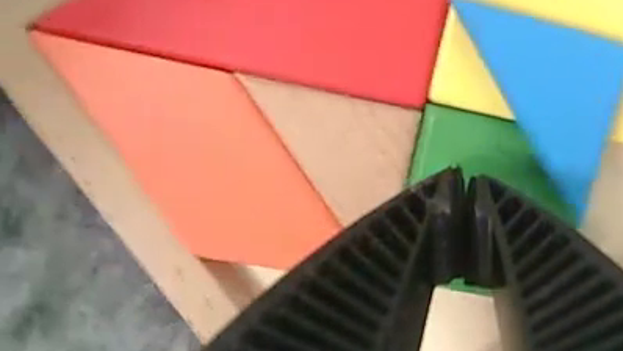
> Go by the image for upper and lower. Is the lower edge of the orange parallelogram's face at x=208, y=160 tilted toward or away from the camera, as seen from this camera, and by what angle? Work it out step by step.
Normal (right, down, forward): (-0.13, 0.29, -0.95)
Result: 16 degrees away from the camera
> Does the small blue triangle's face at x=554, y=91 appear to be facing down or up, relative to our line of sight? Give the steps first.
Normal (right, down, forward): (-0.12, 0.28, -0.95)
Result: Down
